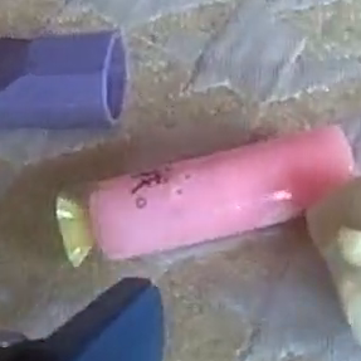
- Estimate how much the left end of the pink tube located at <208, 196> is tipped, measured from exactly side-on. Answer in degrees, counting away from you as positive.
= 1
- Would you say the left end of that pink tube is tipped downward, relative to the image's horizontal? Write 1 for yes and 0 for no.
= 1
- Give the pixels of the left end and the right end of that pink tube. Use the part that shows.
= <63, 238> and <353, 153>
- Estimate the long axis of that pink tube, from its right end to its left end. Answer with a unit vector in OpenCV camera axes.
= x=-0.96, y=0.28, z=0.04
